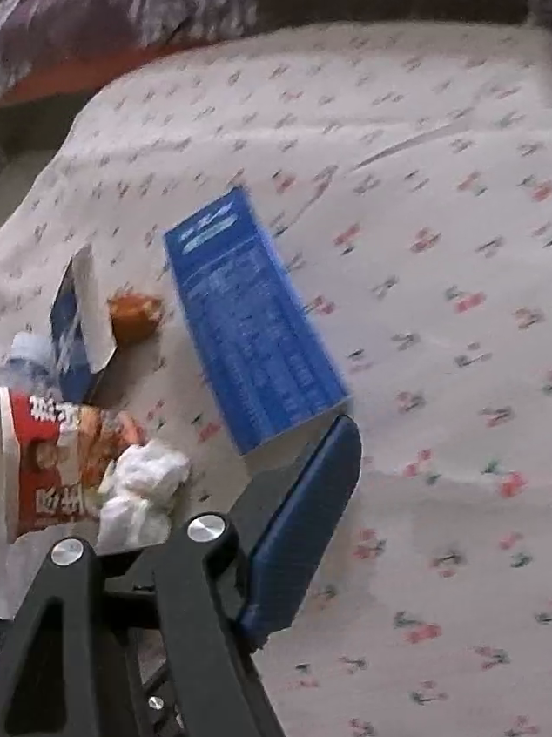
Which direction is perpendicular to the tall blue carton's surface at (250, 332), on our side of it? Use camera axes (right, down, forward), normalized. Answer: [-0.43, -0.39, -0.81]
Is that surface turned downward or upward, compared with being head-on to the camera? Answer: Up
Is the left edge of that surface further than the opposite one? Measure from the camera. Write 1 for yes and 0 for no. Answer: 1
